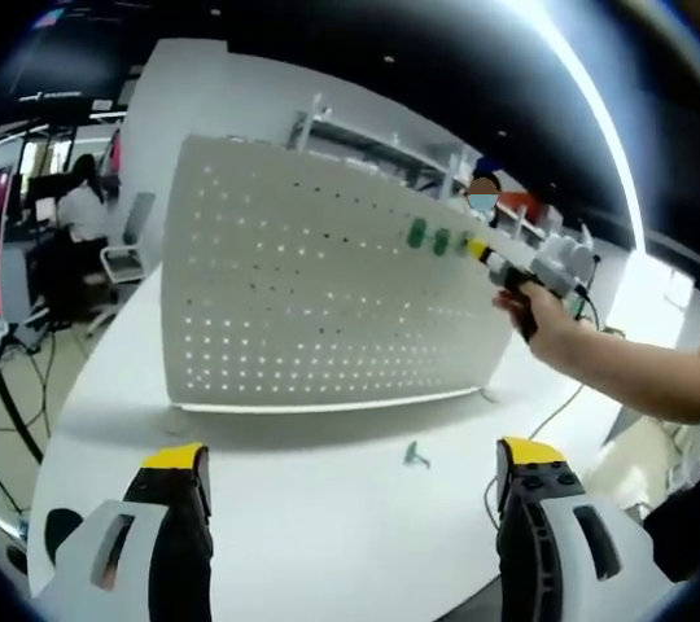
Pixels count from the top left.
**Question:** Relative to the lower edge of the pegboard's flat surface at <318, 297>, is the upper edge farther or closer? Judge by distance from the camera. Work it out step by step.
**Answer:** Normal (right, down, forward): x=0.38, y=0.42, z=-0.83
Result: Closer

